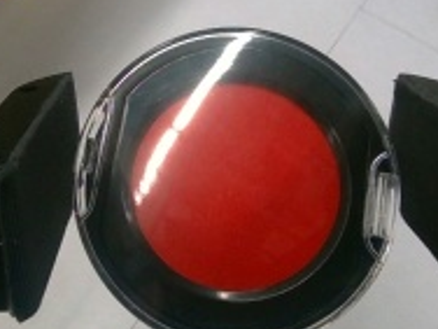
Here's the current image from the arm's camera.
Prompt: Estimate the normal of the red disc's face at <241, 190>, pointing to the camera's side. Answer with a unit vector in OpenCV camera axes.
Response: [0.03, -0.19, -0.98]

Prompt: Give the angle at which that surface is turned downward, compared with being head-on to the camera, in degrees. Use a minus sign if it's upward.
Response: -8

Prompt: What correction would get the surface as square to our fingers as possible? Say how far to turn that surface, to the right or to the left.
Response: 0 degrees

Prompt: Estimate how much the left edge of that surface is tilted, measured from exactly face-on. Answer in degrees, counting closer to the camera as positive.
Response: 4

